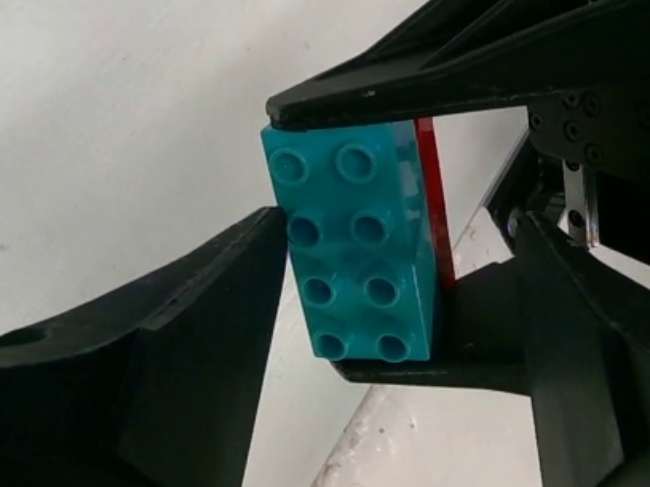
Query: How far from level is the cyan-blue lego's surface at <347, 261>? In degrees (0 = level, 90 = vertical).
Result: 62°
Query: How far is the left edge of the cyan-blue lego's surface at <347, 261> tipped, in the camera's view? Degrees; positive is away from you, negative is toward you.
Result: 20
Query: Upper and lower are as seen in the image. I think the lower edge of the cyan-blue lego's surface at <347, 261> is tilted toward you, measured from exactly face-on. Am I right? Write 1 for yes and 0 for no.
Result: 0
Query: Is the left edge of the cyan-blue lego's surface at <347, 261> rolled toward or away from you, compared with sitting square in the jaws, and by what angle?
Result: 11° away
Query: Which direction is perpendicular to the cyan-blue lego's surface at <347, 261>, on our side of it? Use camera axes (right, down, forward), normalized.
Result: x=-0.33, y=0.45, z=-0.83
